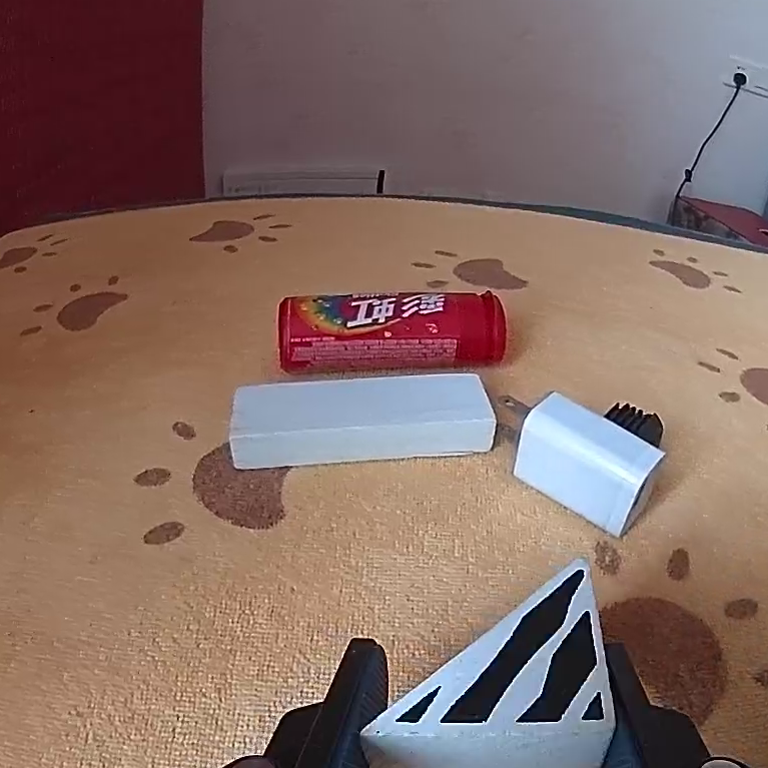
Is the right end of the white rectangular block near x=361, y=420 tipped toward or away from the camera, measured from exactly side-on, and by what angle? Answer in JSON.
{"direction": "away", "degrees": 4}
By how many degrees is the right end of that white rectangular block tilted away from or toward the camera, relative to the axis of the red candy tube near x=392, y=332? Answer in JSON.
{"direction": "toward", "degrees": 1}
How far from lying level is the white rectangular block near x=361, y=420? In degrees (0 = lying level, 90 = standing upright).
1 degree
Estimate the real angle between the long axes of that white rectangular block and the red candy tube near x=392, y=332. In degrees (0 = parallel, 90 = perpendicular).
2 degrees
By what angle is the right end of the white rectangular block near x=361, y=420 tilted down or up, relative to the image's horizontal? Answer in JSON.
{"direction": "up", "degrees": 4}
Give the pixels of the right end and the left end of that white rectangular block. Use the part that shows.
x=495, y=412 and x=228, y=431
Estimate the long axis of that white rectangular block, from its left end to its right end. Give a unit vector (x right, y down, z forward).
x=0.99, y=-0.05, z=0.10
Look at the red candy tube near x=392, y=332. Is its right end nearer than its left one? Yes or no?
No
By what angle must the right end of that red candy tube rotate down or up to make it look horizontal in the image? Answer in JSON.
{"turn": "down", "degrees": 3}
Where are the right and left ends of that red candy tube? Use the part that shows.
x=508, y=327 and x=277, y=341
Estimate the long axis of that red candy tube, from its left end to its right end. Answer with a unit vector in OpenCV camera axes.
x=0.99, y=-0.07, z=0.12
